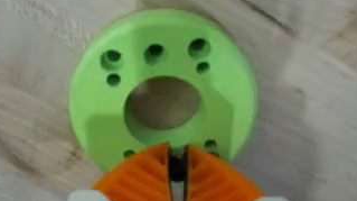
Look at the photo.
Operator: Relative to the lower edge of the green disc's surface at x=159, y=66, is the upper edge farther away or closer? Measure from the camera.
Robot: closer
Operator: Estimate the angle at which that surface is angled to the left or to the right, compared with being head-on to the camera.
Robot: 0°
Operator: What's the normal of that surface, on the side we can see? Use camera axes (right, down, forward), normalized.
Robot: x=0.05, y=0.41, z=-0.91
